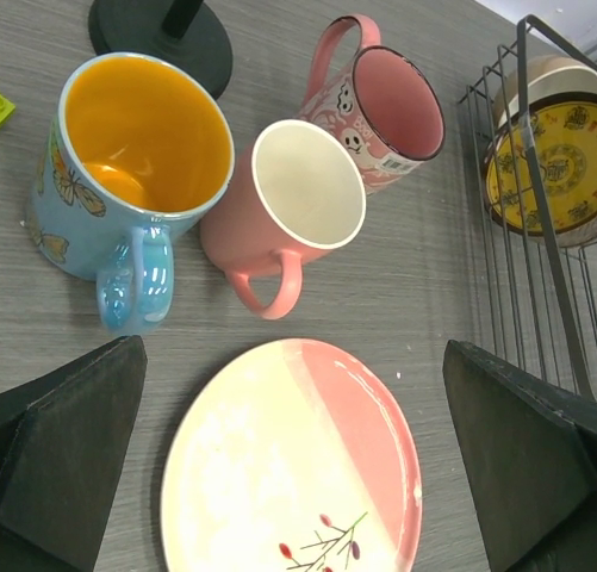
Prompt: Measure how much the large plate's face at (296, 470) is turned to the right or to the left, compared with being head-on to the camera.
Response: 33° right

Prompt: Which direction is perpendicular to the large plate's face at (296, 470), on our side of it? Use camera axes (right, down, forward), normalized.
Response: x=0.55, y=-0.26, z=-0.80

